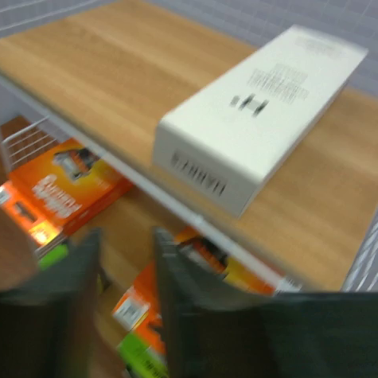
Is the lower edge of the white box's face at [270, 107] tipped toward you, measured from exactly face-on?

Yes.

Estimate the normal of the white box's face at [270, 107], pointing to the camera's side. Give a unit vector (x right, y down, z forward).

(0.20, -0.64, -0.74)

